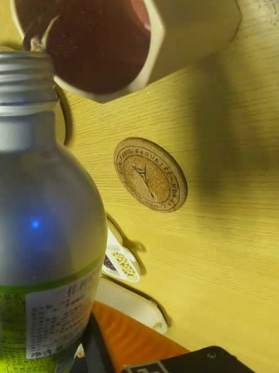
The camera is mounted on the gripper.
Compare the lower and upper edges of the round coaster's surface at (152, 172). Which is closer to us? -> the upper edge
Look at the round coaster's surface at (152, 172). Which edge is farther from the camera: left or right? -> the left edge
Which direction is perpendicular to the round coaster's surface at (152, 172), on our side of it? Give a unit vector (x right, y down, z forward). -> (-0.60, 0.53, -0.60)
